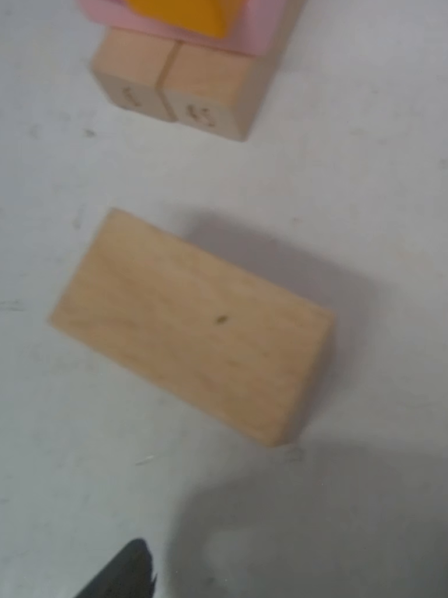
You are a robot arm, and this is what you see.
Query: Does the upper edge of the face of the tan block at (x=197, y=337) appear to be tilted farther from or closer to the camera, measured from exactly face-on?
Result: farther
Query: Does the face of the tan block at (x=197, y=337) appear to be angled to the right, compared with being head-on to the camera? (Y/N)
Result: N
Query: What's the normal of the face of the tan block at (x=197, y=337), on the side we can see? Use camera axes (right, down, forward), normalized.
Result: x=-0.24, y=-0.29, z=-0.93
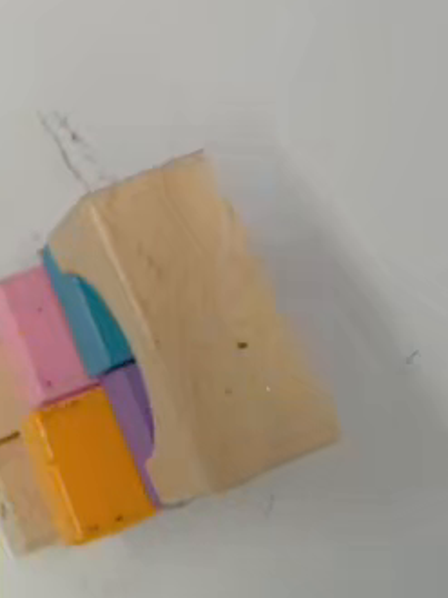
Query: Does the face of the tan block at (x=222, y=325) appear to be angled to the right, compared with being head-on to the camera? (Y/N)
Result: Y
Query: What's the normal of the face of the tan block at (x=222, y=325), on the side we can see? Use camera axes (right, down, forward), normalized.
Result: x=0.51, y=-0.19, z=-0.84
